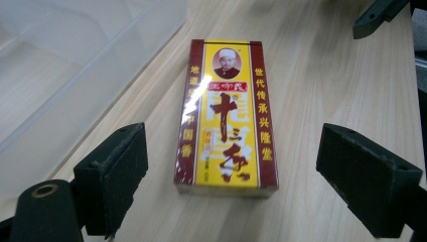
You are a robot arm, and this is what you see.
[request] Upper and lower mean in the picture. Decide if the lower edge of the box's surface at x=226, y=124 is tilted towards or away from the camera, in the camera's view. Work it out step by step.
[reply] Normal (right, down, forward): [0.01, -0.51, -0.86]
Result: towards
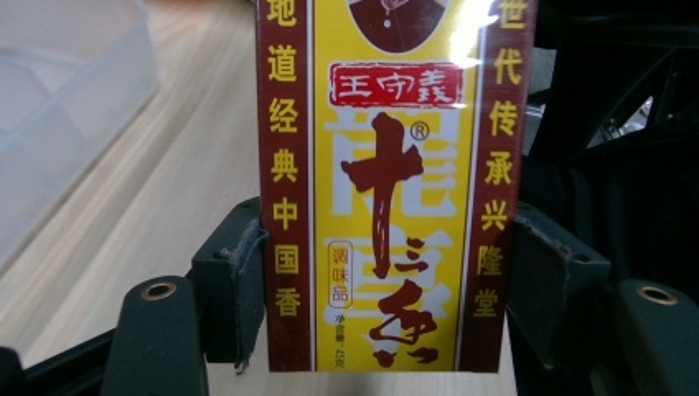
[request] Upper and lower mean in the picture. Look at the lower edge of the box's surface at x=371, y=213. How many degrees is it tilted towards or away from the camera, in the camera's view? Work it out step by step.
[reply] Normal (right, down, forward): [-0.02, 0.22, -0.98]
Result: away by 15°
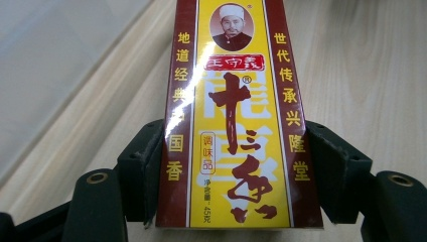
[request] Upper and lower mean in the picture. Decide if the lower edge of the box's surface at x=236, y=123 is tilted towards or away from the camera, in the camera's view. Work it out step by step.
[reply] Normal (right, down, forward): [0.01, -0.40, -0.92]
Result: towards
